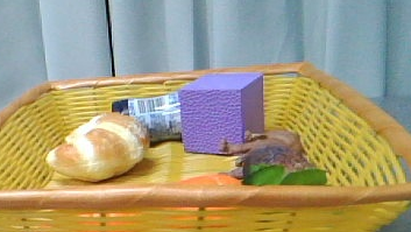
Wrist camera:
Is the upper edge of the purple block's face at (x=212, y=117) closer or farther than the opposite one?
Closer.
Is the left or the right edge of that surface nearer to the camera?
Right.
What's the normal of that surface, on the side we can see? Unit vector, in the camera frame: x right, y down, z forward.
(-0.40, 0.30, -0.87)
